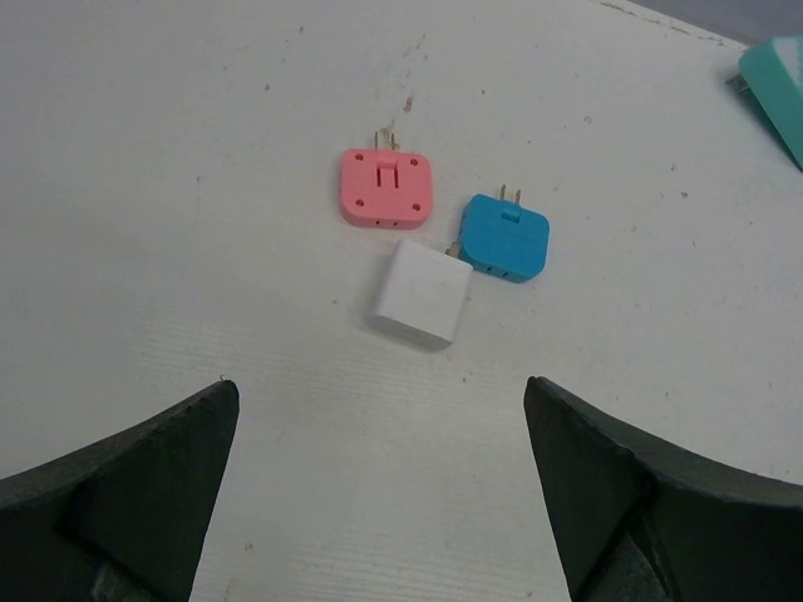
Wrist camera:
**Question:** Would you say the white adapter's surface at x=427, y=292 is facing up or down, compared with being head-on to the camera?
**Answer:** Up

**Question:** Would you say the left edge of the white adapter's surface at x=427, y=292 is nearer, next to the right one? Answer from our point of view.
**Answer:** Yes

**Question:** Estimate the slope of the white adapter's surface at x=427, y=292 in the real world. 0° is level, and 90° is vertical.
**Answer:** 1 degree

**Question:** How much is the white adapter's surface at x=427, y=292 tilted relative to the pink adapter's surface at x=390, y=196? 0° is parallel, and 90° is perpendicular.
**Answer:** 0 degrees

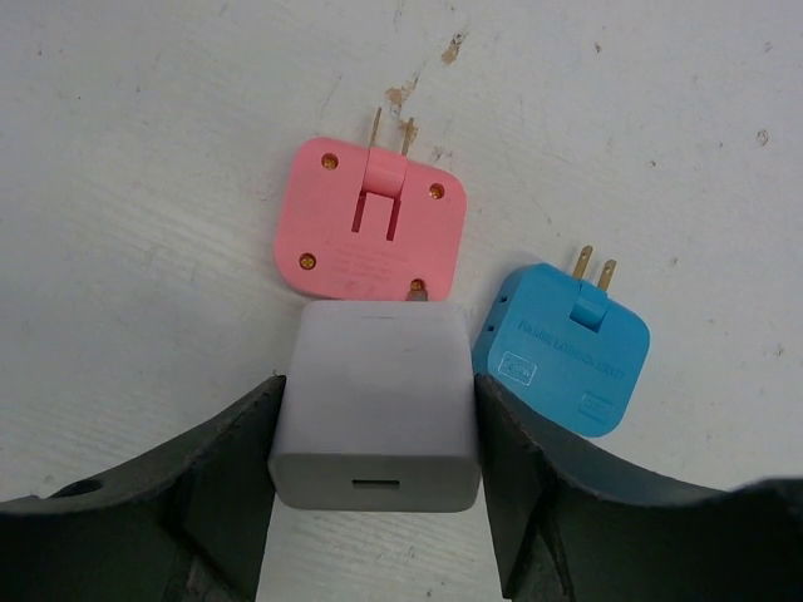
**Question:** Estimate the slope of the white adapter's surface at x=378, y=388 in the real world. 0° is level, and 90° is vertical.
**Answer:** 41 degrees

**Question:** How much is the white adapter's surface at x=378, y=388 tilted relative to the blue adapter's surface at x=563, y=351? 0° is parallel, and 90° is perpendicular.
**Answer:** 41 degrees

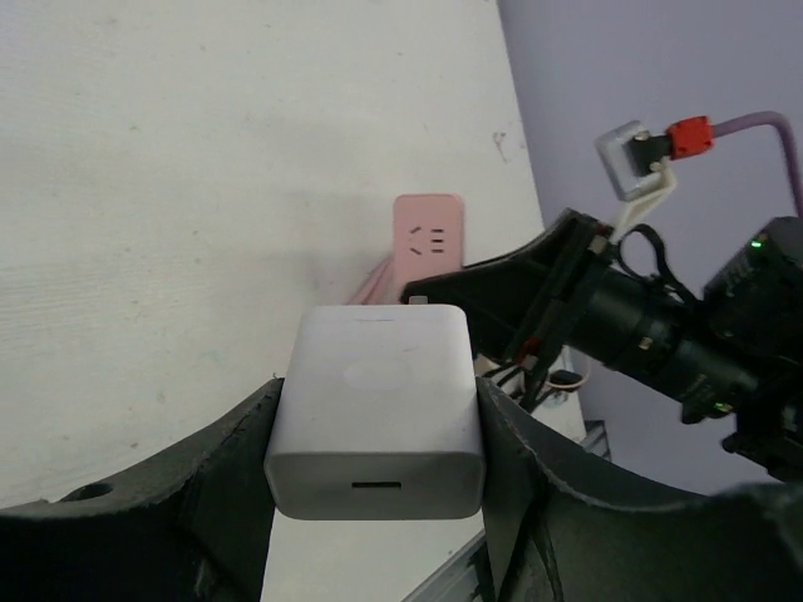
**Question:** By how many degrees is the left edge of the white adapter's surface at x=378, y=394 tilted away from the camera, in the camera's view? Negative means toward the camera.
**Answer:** 3

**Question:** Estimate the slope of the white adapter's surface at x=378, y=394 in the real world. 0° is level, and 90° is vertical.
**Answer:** 59 degrees

